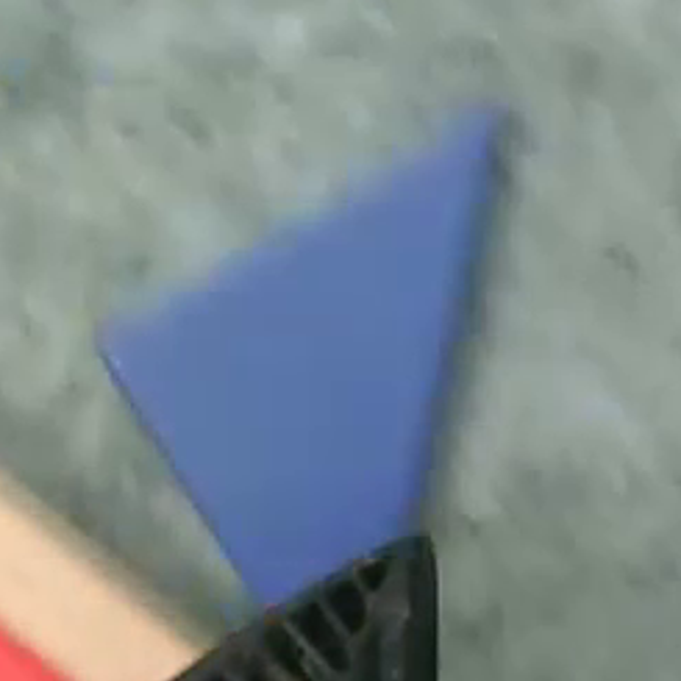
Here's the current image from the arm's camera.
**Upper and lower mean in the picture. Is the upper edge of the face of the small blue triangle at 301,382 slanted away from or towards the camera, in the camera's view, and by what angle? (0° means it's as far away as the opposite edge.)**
0°

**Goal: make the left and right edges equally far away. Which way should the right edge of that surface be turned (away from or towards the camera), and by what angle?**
turn it towards the camera by 1°

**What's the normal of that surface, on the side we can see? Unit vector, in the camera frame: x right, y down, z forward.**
x=0.05, y=-0.03, z=-1.00

